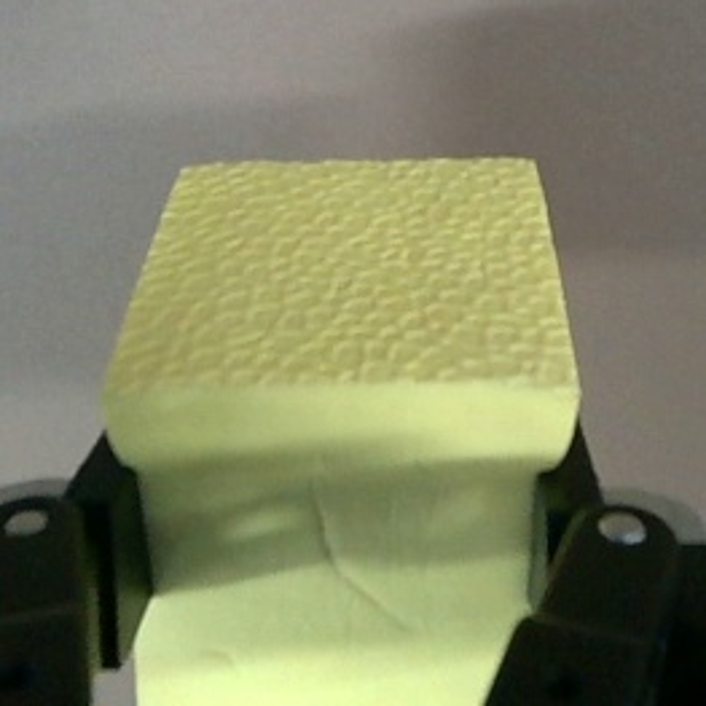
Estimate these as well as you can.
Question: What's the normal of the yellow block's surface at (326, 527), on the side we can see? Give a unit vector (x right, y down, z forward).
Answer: [-0.05, 0.55, -0.83]

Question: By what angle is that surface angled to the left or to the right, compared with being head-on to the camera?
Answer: left by 6 deg

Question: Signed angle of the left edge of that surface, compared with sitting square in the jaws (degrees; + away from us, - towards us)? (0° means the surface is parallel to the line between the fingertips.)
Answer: 0

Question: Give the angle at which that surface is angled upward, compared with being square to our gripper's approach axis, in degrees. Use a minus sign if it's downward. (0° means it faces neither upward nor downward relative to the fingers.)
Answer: -14

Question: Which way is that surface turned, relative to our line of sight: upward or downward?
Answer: down

